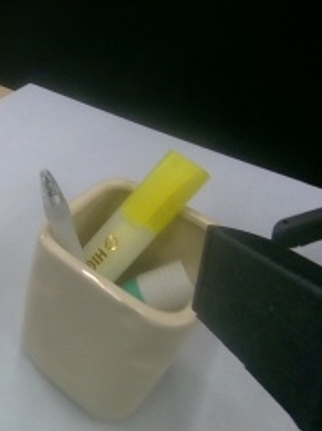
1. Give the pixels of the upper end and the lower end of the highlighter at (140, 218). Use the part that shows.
(192, 161) and (93, 270)
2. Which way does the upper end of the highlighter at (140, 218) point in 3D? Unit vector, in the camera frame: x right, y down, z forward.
[0.65, -0.76, -0.08]
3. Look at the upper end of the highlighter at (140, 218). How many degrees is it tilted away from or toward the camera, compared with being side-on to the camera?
Toward by 7°.
